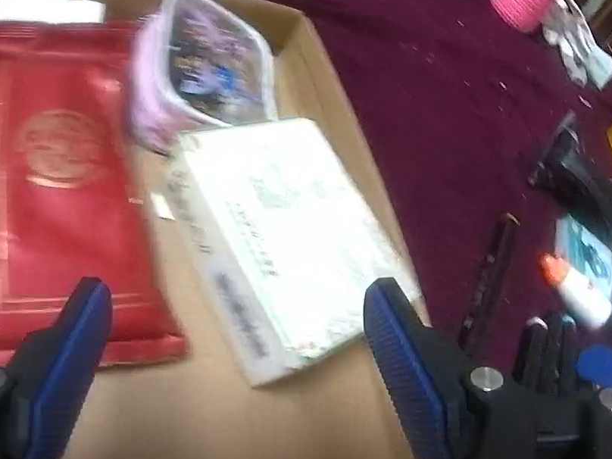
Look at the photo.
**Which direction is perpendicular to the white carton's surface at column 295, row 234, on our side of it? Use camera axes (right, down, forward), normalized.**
(0.49, -0.46, -0.74)

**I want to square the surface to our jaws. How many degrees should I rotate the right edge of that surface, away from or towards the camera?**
turn it towards the camera by 22 degrees

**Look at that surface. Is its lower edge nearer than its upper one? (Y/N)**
Y

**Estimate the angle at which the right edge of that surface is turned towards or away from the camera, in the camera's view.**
away from the camera by 32 degrees

